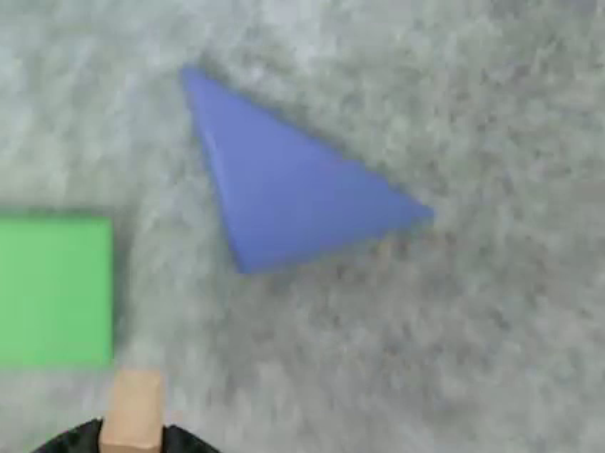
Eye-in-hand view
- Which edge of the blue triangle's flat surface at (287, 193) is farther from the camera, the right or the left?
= Right.
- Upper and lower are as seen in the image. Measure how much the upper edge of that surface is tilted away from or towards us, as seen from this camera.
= 6 degrees towards.
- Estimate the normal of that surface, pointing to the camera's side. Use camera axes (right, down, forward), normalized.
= [0.32, 0.14, -0.94]
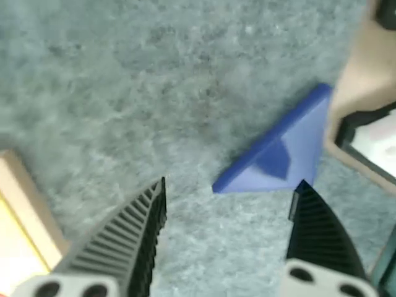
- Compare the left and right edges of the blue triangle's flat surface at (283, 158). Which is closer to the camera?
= Left.
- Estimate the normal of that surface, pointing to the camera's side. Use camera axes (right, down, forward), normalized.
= [0.07, 0.46, -0.88]
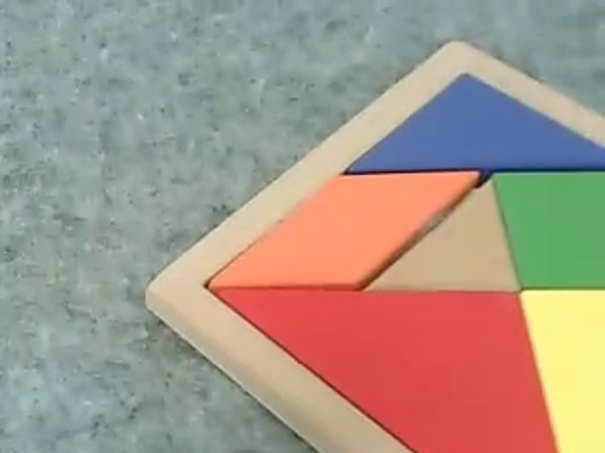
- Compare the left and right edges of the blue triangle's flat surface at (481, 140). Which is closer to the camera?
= Left.
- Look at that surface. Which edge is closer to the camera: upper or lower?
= Lower.
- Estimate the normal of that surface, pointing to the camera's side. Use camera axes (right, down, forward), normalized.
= [0.12, -0.64, -0.76]
